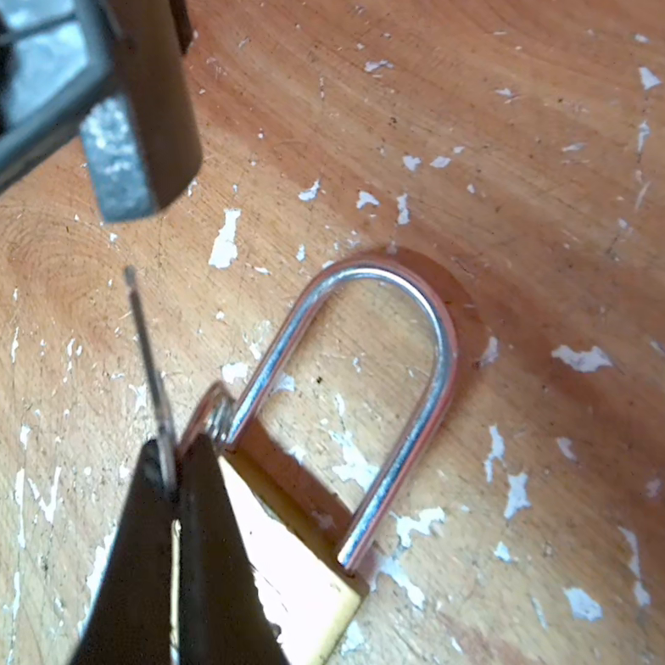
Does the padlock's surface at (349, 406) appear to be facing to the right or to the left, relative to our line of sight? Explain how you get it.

Normal (right, down, forward): [-0.25, -0.02, -0.97]
Result: to the left

